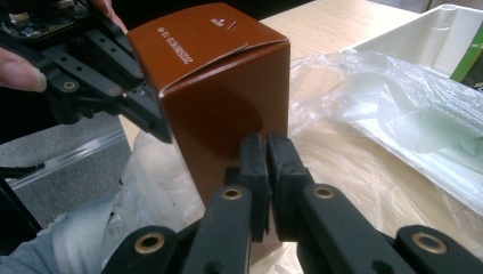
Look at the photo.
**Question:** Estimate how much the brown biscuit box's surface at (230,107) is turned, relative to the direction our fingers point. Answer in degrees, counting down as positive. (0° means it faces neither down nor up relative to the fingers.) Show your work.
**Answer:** Normal (right, down, forward): (0.43, 0.62, -0.66)
Fingers: (-0.01, -0.31, 0.95)
Result: 25

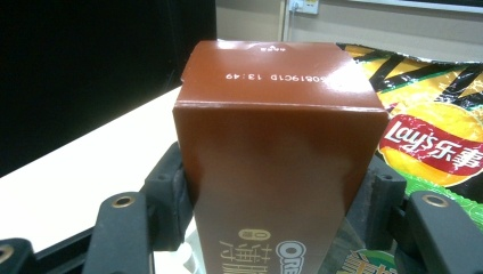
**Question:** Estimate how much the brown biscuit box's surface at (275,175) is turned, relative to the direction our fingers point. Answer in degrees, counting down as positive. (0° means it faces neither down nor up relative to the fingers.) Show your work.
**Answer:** Normal (right, down, forward): (-0.02, 0.59, -0.81)
Fingers: (-0.01, -0.31, 0.95)
Result: 18

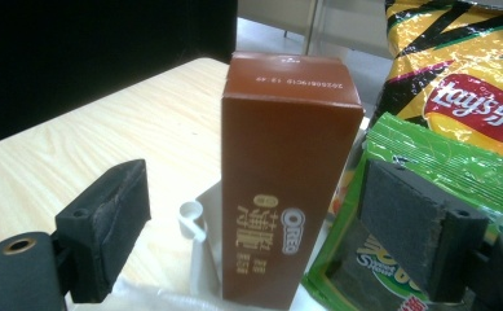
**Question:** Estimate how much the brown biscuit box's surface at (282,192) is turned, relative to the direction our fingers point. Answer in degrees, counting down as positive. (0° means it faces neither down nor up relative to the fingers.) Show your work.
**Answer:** Normal (right, down, forward): (-0.10, 0.62, -0.78)
Fingers: (-0.08, -0.31, 0.95)
Result: 21

